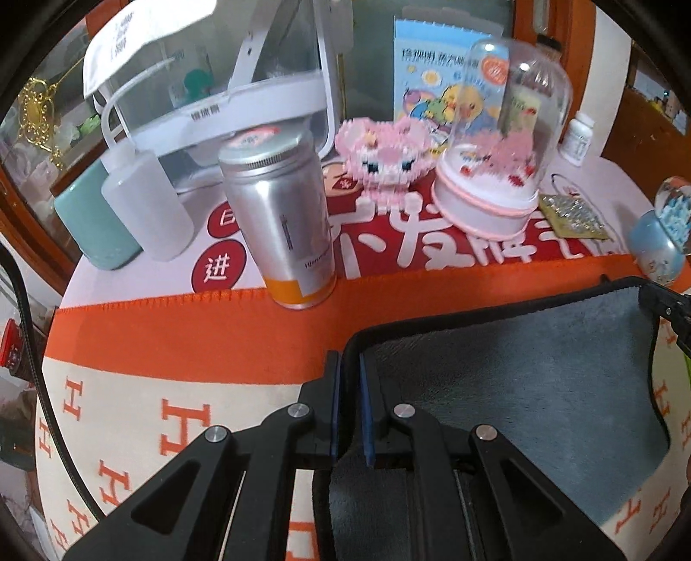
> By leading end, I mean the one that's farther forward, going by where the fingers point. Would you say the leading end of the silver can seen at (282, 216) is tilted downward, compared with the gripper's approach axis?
Yes.
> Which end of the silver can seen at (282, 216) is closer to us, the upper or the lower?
Upper.
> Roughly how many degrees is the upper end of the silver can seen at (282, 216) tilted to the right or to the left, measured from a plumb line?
0 degrees.
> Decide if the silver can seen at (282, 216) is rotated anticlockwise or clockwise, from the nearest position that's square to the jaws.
Anticlockwise.
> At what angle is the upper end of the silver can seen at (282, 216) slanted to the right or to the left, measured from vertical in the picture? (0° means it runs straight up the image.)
17 degrees left.
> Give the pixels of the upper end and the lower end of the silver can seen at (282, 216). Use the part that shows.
(256, 127) and (312, 306)
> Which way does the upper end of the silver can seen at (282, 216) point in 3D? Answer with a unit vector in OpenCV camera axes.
(-0.11, -0.68, -0.73)
